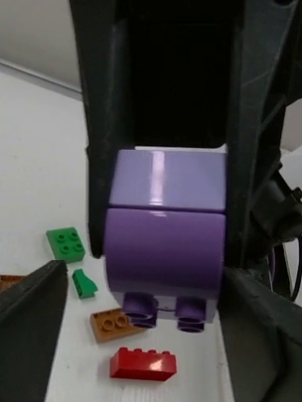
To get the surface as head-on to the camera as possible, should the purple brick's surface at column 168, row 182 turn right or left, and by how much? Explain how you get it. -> Normal (right, down, forward): [-0.10, -0.50, -0.86]
Result: Turn it 4° right.
